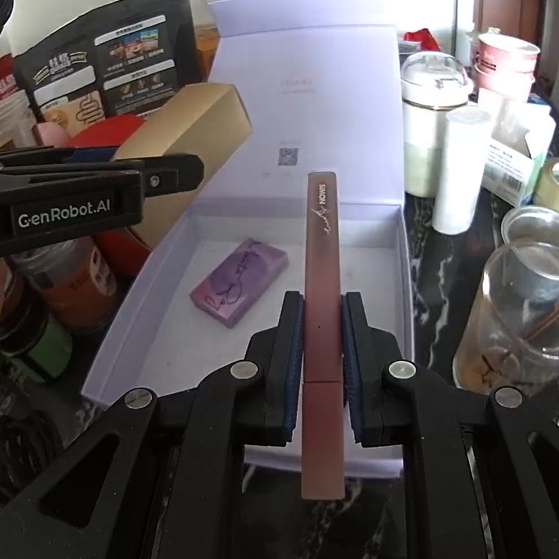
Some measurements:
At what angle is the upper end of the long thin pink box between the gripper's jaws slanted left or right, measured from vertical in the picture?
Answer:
Left by 1 degree
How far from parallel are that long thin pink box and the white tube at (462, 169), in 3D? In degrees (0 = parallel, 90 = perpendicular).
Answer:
75 degrees
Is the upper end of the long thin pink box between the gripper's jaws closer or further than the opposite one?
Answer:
Further
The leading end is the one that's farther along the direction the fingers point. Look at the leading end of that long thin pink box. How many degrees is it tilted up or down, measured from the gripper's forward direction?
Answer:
Up by 38 degrees
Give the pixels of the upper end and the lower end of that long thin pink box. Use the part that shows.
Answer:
(321, 172) and (324, 501)
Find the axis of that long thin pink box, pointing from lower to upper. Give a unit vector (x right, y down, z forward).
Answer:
[0.06, -0.90, 0.43]
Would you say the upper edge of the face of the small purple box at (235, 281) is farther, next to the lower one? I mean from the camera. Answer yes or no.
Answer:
Yes
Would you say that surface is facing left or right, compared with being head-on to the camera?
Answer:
Left
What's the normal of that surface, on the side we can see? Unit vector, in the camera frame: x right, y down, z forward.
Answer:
[-0.15, -0.62, -0.77]
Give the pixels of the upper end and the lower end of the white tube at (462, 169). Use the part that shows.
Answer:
(472, 102) and (448, 235)
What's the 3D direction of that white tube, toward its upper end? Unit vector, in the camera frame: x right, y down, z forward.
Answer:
[-0.14, -0.65, -0.74]
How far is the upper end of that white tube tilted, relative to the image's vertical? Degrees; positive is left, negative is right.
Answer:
-10
